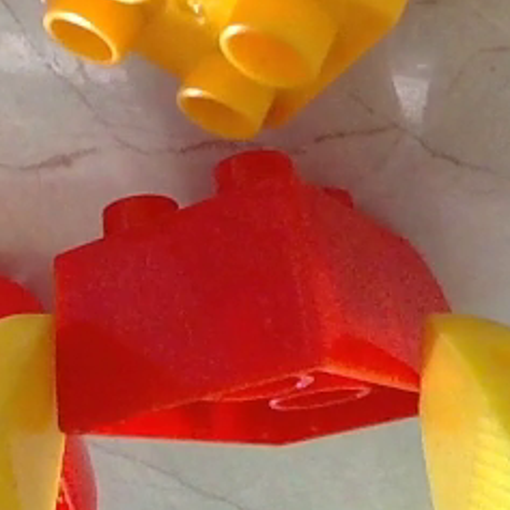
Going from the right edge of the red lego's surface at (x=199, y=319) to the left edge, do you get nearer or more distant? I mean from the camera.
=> more distant
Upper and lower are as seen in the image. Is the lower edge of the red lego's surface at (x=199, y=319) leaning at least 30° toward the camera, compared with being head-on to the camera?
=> no
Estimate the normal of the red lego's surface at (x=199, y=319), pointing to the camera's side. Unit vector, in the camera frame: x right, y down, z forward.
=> [-0.33, -0.33, -0.89]
